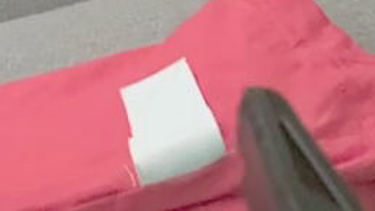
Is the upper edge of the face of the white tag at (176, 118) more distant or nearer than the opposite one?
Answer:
more distant
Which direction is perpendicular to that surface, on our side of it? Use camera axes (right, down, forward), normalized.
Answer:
(-0.30, -0.85, -0.43)
